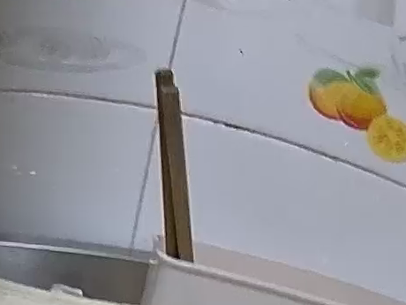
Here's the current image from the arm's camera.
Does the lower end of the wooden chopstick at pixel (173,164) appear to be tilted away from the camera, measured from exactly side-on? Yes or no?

Yes

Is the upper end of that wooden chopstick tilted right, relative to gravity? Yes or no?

No

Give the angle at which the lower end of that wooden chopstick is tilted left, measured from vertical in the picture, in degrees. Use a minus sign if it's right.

-4

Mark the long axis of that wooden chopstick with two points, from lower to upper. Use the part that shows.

(179,261) and (165,69)

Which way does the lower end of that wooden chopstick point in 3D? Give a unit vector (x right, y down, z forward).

[0.01, 0.91, 0.42]

